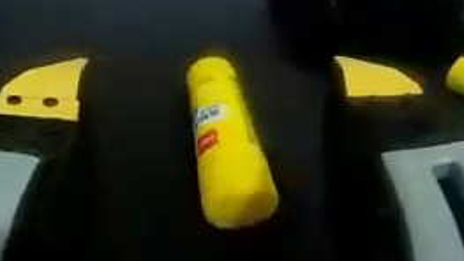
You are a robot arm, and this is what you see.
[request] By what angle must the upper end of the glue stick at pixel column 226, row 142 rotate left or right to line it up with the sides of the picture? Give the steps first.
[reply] Ends: upper column 207, row 56; lower column 246, row 227
Result: Turn it 13 degrees right
